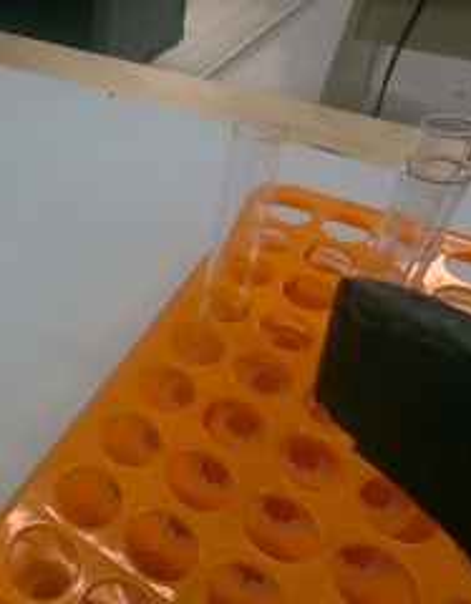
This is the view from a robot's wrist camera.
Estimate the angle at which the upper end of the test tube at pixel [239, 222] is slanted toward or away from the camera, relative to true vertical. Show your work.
Ends: upper [261, 116]; lower [219, 320]
Axis, lower to upper (right, down, forward): [0.15, -0.67, -0.72]
Up: [0.22, -0.69, -0.69]
Result: 3 degrees toward.
